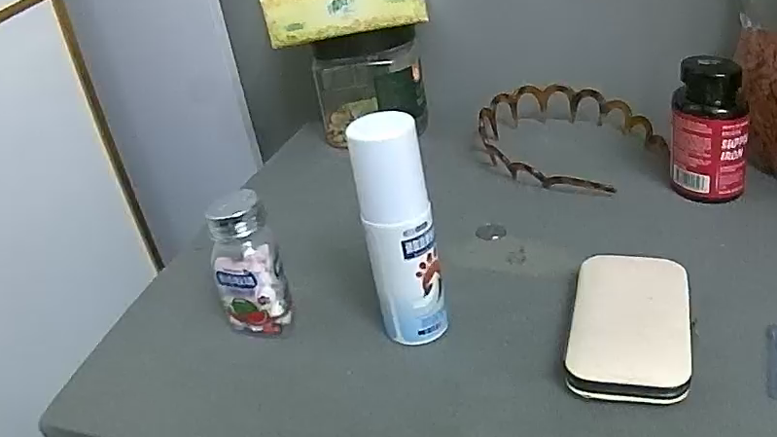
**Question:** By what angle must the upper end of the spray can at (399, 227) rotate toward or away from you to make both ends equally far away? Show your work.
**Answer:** Ends: upper (376, 112); lower (422, 343)
Axis, lower to upper (right, down, forward): [-0.18, -0.87, -0.45]
Result: turn it 28° away from me

